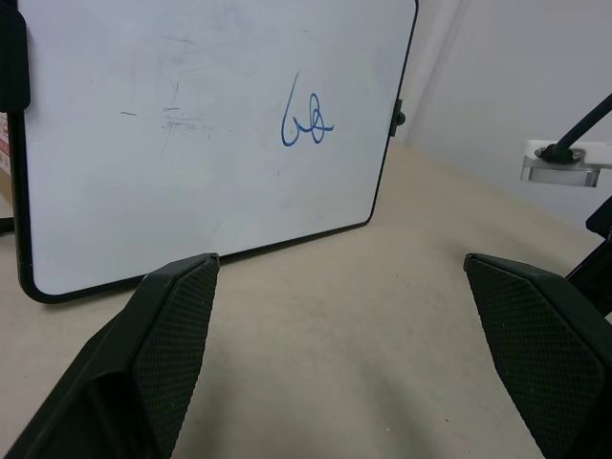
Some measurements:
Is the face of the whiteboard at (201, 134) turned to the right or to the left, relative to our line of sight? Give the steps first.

Normal (right, down, forward): [0.75, 0.33, -0.58]
Result: right

